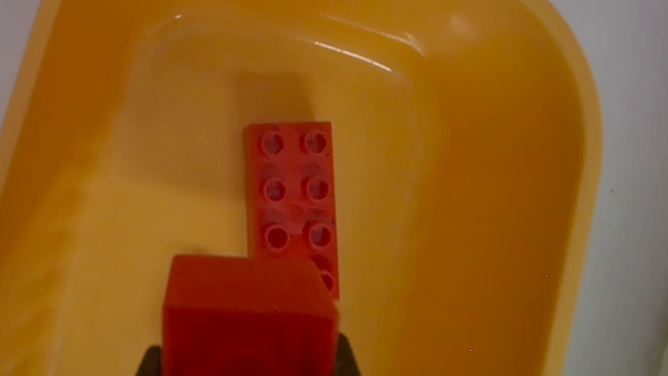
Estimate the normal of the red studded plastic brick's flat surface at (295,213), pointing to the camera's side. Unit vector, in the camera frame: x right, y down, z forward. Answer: [0.30, -0.01, -0.95]
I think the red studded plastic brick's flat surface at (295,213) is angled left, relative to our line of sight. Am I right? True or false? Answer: false
